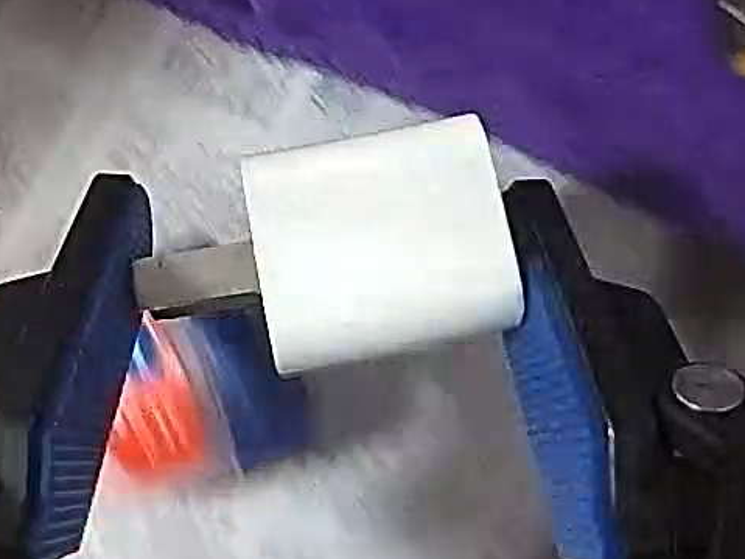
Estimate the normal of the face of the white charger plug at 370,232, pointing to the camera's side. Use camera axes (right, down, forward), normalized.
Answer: [0.00, -0.12, -0.99]
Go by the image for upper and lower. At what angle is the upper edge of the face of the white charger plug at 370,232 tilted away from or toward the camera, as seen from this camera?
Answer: 10 degrees away from the camera
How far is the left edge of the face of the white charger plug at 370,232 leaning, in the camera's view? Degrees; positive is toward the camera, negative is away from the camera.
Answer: 0
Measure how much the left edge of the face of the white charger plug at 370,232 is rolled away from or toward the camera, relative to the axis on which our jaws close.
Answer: 3 degrees away from the camera
